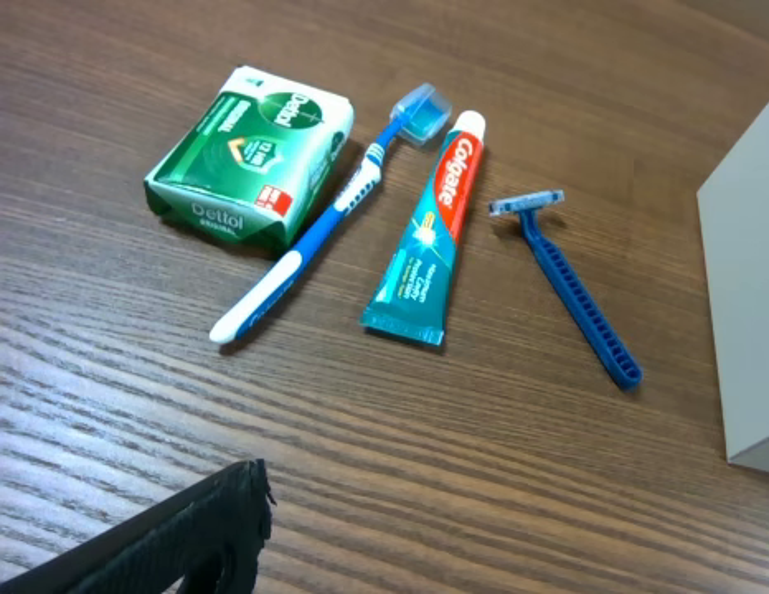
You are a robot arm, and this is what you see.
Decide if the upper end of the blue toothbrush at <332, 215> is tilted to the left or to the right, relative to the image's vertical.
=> To the right.
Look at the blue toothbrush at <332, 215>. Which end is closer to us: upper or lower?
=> The lower end.
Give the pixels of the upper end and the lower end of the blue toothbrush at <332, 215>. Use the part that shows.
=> <436, 91> and <222, 347>
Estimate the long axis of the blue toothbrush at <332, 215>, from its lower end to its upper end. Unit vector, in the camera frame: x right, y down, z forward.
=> [0.44, -0.72, 0.53]
